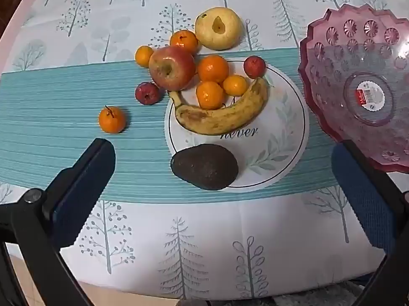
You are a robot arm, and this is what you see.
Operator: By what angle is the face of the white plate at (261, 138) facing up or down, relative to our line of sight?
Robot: 17 degrees up.
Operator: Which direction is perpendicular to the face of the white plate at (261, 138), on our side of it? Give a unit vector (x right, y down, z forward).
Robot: x=-0.09, y=-0.24, z=-0.96
